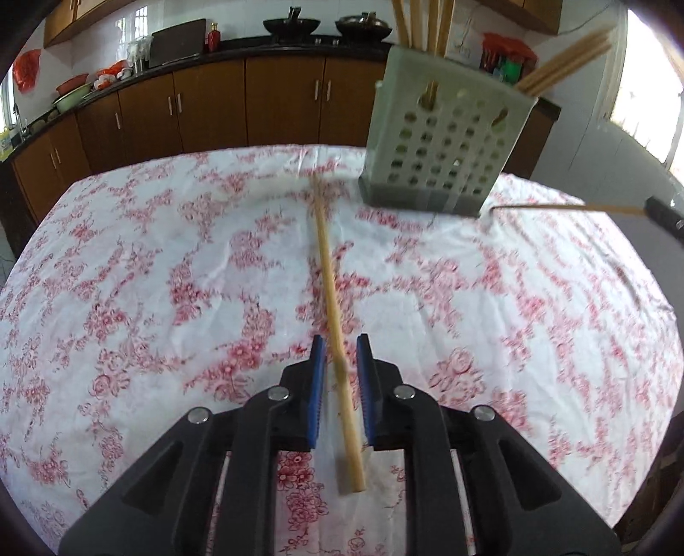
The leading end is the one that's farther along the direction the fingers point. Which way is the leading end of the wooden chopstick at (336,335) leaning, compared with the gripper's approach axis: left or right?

Left.

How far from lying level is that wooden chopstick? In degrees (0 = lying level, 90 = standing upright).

0°.

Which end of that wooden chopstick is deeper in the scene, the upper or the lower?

Upper.

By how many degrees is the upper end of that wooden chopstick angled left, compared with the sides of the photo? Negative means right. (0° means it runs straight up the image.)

8

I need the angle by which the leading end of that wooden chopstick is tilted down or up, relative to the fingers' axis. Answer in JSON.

{"direction": "up", "degrees": 36}

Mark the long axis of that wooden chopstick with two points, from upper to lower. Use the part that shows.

(315,175) and (359,491)

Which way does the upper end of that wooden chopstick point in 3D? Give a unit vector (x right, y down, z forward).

x=-0.14, y=-0.77, z=0.62

